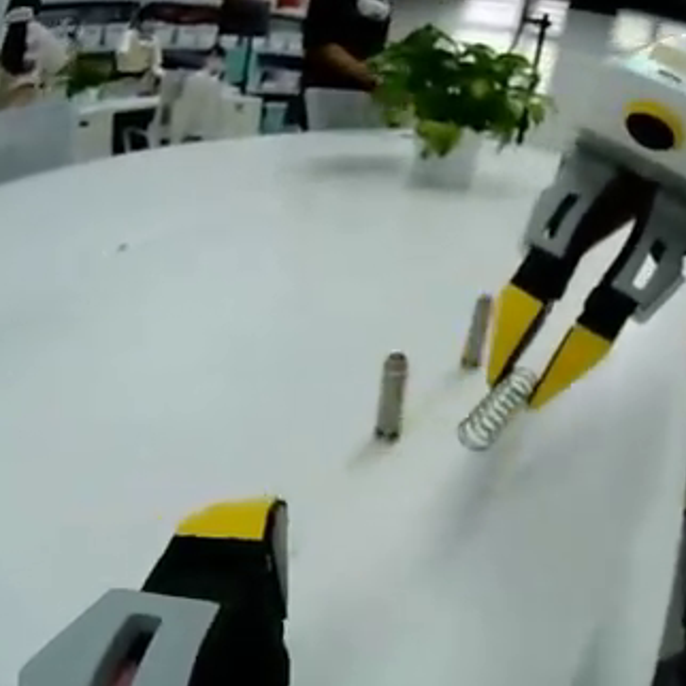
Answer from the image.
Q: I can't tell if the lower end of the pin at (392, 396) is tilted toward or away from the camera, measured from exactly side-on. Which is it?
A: Away
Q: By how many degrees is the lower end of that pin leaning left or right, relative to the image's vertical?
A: Left by 7°
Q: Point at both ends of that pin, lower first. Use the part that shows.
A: (387, 440) and (398, 352)
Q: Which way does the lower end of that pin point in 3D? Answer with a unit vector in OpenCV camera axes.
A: [-0.06, 0.83, 0.55]
